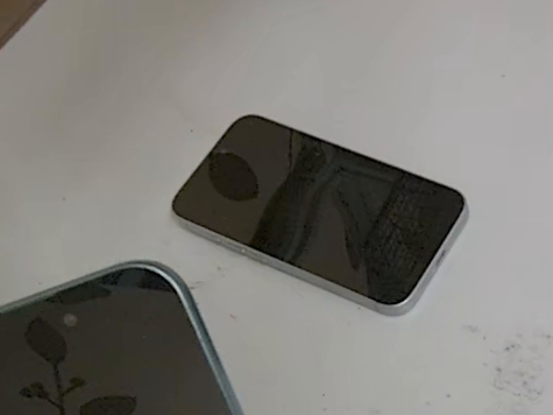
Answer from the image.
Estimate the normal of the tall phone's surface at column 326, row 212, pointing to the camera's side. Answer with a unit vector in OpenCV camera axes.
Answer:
x=-0.37, y=-0.62, z=-0.69
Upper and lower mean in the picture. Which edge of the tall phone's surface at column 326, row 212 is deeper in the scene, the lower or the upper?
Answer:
upper
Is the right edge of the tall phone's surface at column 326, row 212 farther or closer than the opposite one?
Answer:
closer
